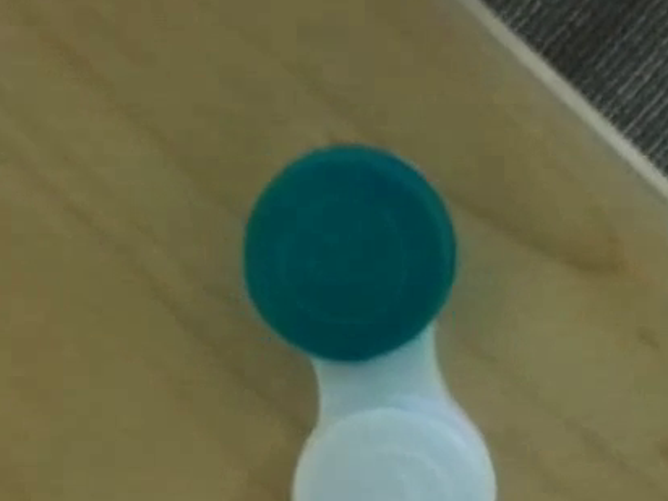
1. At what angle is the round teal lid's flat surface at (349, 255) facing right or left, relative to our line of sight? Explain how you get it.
Normal (right, down, forward): [-0.10, 0.11, -0.99]
Result: 5° left
